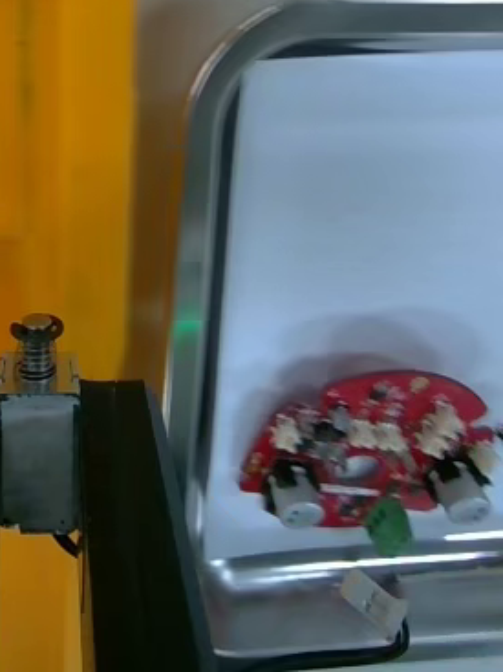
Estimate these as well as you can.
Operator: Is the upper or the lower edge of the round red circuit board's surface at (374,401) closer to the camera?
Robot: Upper.
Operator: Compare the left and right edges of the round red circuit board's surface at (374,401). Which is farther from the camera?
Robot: Right.
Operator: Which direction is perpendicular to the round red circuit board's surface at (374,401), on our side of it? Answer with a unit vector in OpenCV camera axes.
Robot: (0.25, 0.72, -0.64)
